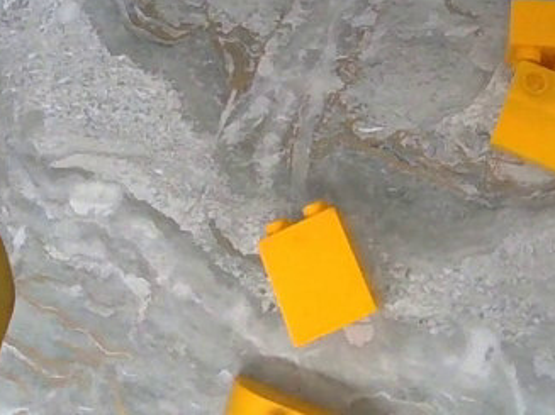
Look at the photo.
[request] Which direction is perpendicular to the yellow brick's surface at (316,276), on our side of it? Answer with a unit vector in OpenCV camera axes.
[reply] (-0.25, -0.06, -0.97)
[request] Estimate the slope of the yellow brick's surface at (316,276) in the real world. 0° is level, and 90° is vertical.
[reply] 1 degree
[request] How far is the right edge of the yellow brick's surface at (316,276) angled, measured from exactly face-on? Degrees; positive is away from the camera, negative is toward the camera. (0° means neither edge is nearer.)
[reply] -11
